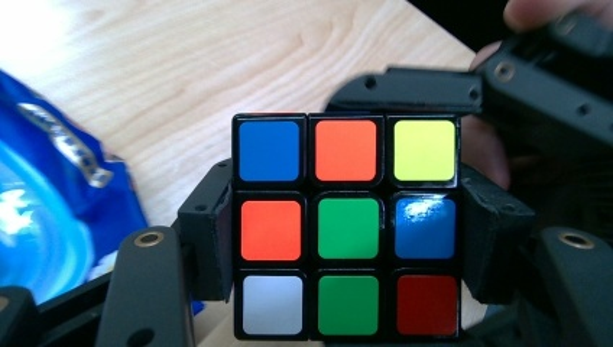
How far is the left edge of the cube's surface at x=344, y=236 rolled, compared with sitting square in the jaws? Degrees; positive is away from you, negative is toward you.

3

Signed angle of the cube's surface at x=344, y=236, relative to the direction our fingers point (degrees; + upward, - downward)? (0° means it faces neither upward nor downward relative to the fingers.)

19

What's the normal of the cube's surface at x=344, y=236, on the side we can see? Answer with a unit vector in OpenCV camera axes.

[-0.05, -0.02, -1.00]

